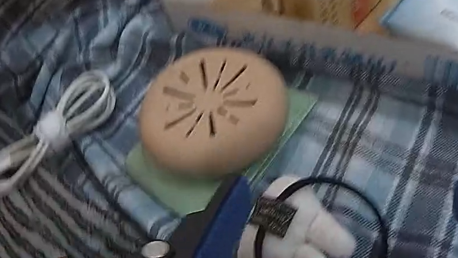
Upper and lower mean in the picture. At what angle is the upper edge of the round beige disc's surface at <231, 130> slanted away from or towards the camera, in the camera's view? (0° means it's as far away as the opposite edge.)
37 degrees away
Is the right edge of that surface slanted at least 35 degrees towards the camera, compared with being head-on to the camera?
nope
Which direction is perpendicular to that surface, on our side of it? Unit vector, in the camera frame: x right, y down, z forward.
x=-0.24, y=-0.59, z=-0.77
